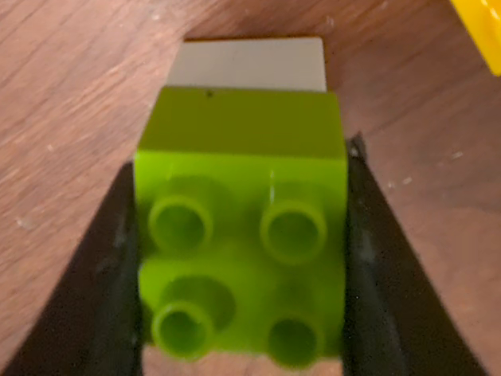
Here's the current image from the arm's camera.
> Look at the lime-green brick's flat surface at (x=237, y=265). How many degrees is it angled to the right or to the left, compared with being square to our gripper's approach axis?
left by 2 degrees
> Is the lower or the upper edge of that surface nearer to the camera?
upper
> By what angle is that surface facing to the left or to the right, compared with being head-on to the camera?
left by 5 degrees
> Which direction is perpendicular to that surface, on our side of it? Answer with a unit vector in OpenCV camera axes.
[-0.05, 0.53, -0.85]
